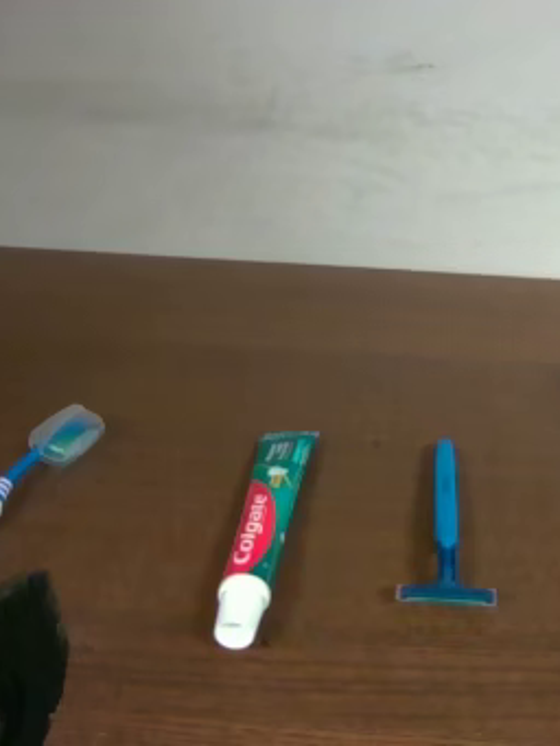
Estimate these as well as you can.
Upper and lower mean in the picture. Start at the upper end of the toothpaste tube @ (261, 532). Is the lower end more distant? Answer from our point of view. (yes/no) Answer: no
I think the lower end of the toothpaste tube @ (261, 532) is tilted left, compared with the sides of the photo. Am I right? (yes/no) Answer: yes
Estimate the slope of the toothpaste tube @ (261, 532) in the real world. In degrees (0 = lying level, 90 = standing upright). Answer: 3 deg
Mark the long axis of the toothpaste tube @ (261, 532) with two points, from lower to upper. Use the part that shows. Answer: (228, 647) and (292, 426)
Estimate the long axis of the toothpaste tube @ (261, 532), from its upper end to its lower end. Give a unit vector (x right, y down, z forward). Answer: x=-0.17, y=0.48, z=-0.86
